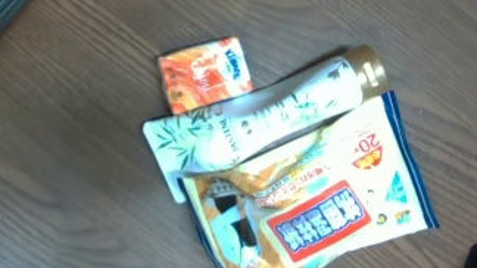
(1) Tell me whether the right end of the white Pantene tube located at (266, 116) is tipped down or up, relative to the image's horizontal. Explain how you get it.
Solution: Ends: right (382, 67); left (156, 162)
Result: up
